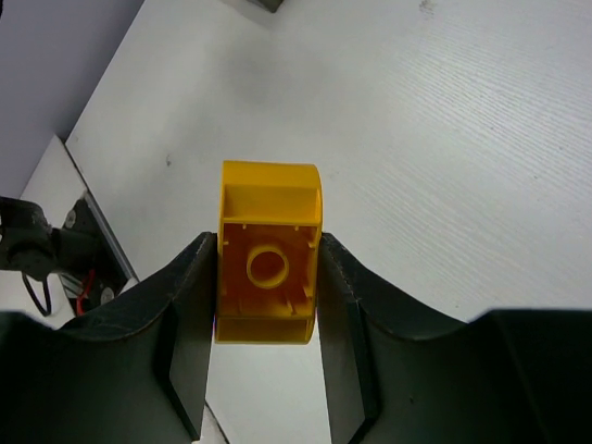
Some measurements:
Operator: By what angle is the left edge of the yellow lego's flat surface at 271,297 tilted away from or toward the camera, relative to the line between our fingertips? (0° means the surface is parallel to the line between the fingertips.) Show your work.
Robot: Normal (right, down, forward): (0.12, 0.24, -0.96)
Line between the fingertips: (1.00, -0.01, 0.05)
Result: toward the camera by 4°
